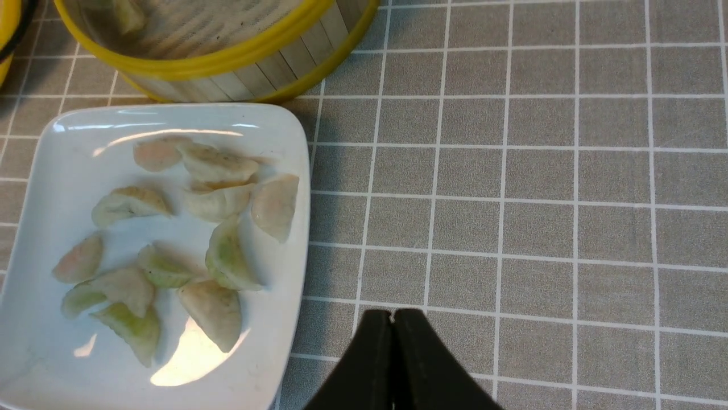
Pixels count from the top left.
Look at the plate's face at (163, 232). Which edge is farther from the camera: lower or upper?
upper

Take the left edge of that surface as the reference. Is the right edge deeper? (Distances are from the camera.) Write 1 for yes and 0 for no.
0

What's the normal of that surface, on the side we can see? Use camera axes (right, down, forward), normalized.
x=-0.23, y=-0.26, z=-0.94

